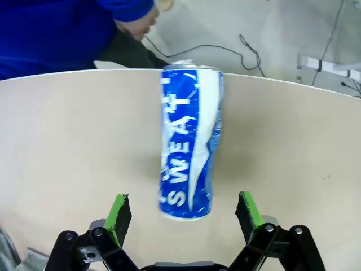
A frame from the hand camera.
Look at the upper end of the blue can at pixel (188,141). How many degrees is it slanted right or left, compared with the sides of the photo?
4° right
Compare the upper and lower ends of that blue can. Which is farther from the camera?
the lower end
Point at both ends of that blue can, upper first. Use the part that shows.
(192,63) and (183,219)
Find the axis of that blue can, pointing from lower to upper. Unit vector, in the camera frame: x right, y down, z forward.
(0.05, -0.97, -0.22)
